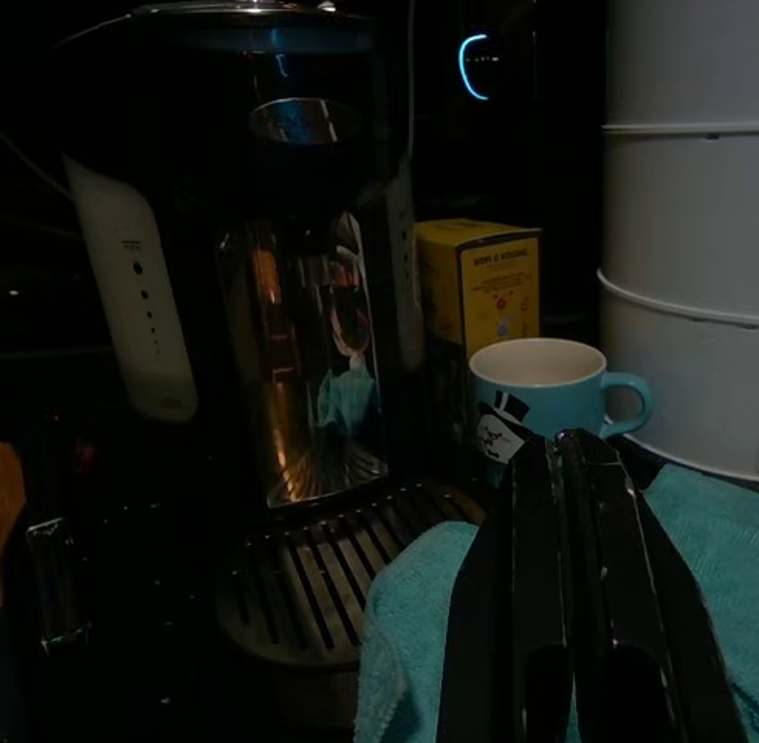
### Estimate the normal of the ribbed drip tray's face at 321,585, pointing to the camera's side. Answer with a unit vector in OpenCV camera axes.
[-0.13, -0.93, -0.35]

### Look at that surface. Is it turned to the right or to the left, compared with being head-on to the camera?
To the left.

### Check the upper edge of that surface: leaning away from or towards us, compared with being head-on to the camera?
Away from us.

